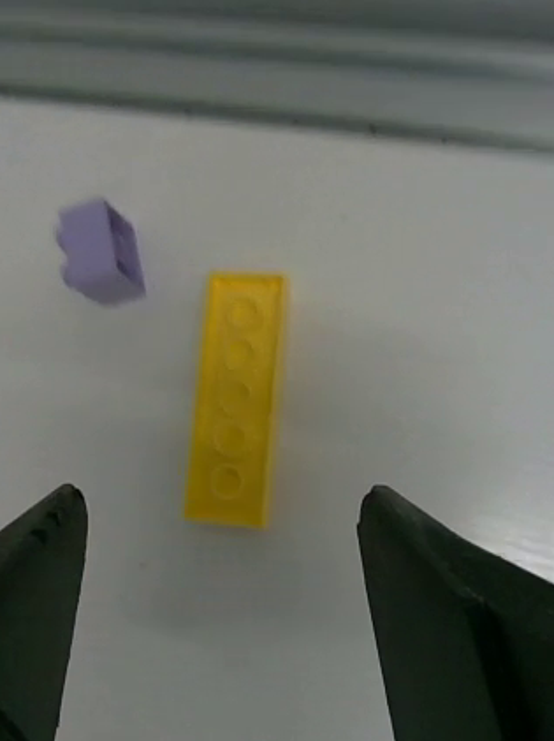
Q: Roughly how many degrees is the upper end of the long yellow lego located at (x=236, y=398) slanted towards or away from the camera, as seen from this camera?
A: Away from the camera by 9 degrees.
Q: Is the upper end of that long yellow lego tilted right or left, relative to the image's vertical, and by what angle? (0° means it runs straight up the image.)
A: Right by 5 degrees.
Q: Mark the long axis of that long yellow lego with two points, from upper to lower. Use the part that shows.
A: (x=247, y=272) and (x=225, y=524)
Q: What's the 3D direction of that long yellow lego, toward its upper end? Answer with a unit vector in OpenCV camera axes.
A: x=0.08, y=-0.98, z=0.19
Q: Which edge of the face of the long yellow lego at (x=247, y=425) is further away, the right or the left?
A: The left edge.
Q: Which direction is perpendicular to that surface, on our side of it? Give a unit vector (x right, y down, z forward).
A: x=-0.26, y=-0.19, z=-0.95
